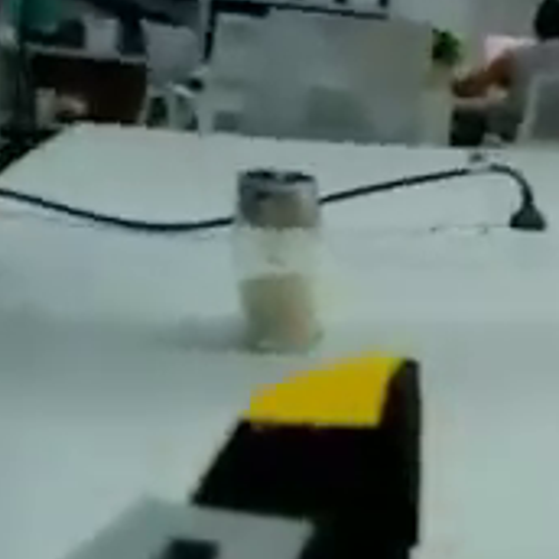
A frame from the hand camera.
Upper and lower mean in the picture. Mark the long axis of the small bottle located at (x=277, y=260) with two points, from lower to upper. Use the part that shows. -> (x=280, y=350) and (x=277, y=170)
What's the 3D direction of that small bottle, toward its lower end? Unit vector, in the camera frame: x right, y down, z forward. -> (-0.01, 0.93, 0.36)
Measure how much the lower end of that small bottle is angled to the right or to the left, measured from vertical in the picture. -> To the right by 1°.
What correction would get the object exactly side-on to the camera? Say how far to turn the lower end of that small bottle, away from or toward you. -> Turn it toward me by 20°.
